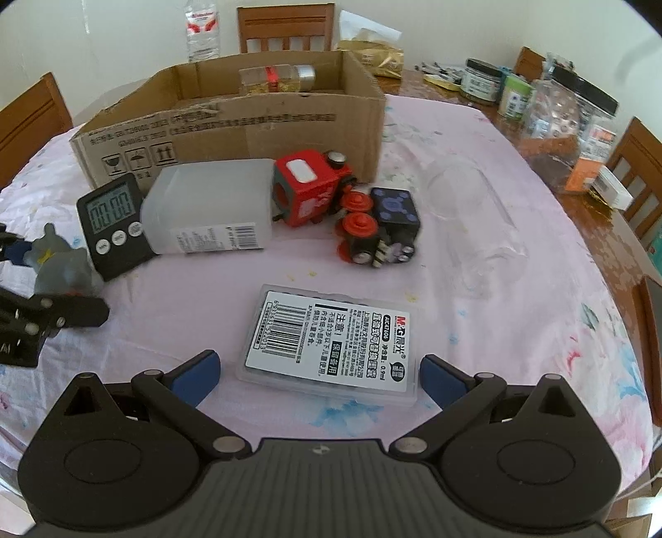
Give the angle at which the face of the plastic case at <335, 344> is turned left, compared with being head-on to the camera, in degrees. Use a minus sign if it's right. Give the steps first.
Normal (right, down, forward): x=0.06, y=-0.62, z=-0.79
Result: -5
